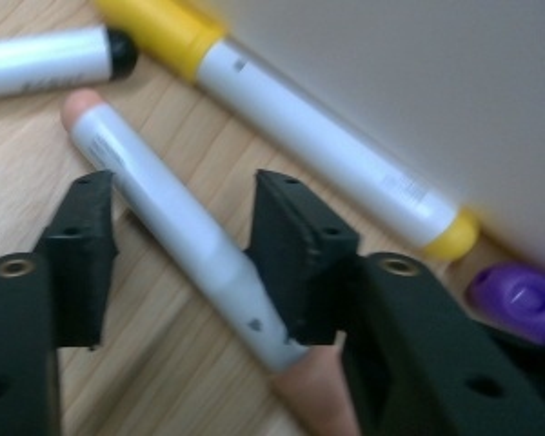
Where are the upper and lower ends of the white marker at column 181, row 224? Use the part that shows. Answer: column 72, row 94 and column 295, row 359
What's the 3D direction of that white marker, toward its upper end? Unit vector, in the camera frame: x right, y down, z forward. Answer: x=-0.66, y=-0.75, z=0.04
